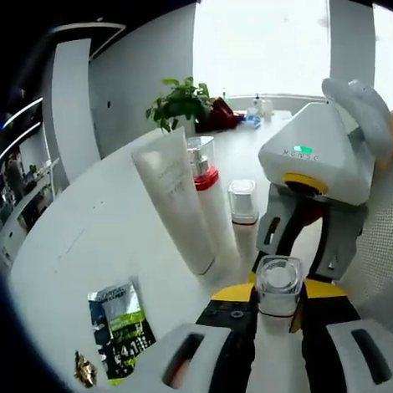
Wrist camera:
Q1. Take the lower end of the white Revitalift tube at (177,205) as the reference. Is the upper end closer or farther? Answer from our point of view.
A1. closer

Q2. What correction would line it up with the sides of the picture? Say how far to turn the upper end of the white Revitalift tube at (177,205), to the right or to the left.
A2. turn it right by 20°

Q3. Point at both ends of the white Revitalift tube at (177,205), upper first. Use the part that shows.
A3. (157,134) and (207,272)

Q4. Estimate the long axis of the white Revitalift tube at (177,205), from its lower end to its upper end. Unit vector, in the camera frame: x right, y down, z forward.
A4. (-0.26, -0.85, -0.47)

